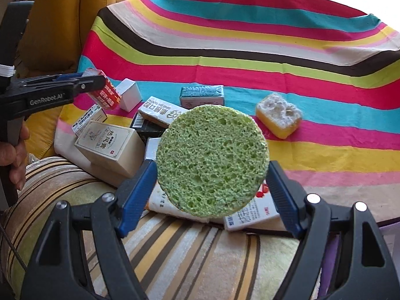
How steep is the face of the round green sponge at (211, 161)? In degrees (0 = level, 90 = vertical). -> 17°
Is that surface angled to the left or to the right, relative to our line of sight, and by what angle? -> left by 9°
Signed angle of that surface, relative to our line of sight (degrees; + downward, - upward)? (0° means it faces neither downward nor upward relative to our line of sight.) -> -11
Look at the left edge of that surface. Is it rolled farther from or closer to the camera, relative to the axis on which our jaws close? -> farther
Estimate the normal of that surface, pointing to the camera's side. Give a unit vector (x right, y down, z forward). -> x=-0.22, y=-0.25, z=-0.94
